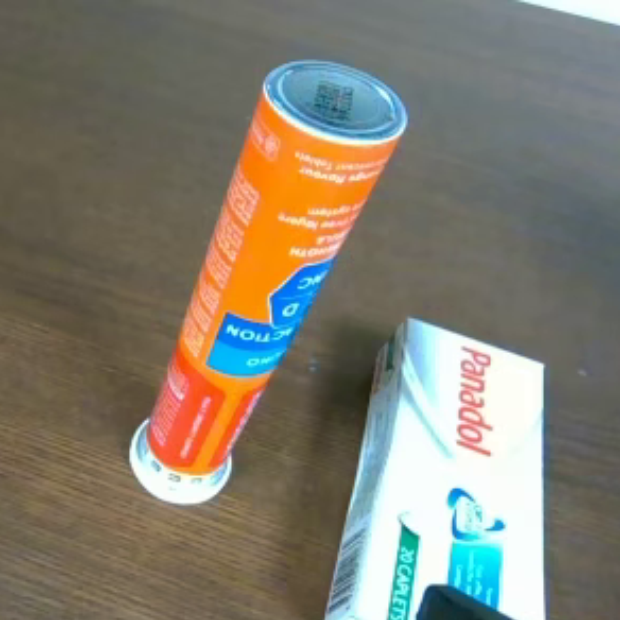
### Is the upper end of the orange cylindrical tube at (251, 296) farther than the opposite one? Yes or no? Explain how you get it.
Ends: upper (353, 69); lower (161, 497)
Axis, lower to upper (right, down, forward): [0.34, -0.65, -0.67]
Result: No

